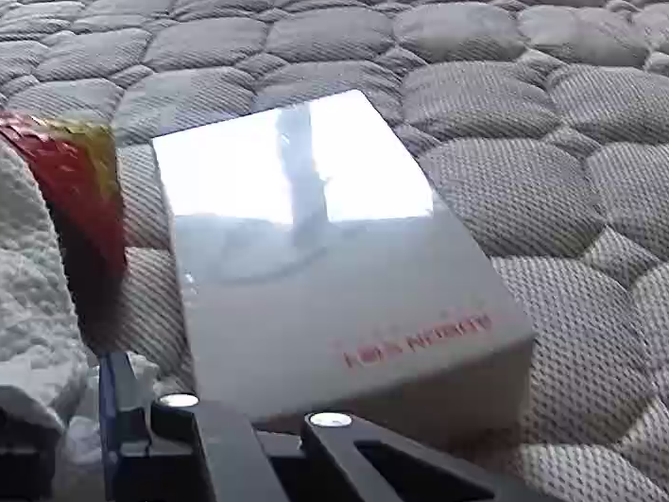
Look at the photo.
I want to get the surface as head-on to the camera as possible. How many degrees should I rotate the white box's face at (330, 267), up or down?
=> Turn it 47 degrees down.
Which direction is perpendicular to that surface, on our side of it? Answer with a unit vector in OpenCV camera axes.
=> (-0.06, -0.74, -0.67)
